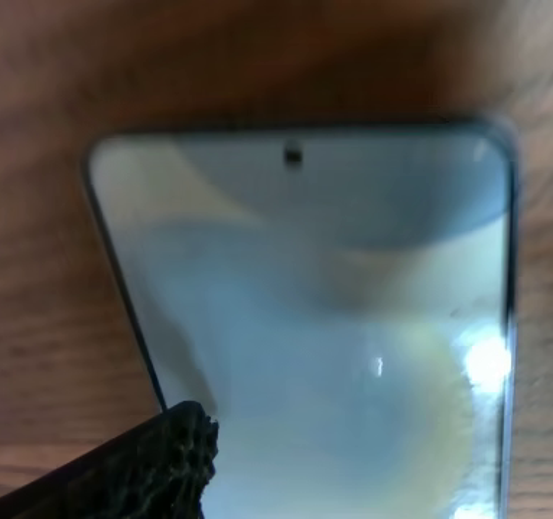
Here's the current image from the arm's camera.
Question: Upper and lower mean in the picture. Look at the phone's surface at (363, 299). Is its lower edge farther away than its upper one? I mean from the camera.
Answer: yes

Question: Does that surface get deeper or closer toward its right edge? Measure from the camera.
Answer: closer

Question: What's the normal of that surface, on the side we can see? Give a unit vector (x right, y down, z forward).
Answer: (-0.30, 0.42, -0.86)

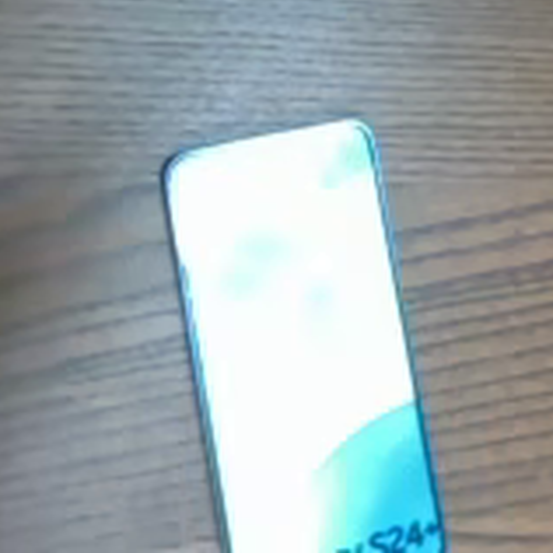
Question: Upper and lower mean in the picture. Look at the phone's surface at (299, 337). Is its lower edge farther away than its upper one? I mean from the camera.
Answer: yes

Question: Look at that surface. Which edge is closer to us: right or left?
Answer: the left edge

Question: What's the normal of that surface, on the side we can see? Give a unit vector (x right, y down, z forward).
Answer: (0.20, 0.10, -0.97)

